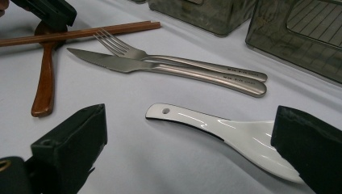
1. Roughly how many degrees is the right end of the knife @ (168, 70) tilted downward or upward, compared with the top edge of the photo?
down by 9°
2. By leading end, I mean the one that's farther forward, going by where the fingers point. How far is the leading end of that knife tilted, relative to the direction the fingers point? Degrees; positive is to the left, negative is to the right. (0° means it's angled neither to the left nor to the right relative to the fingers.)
73
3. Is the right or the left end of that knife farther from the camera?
left
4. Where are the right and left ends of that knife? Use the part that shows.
(267, 87) and (66, 54)
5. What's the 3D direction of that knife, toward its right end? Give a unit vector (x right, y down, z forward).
[0.95, 0.19, -0.24]
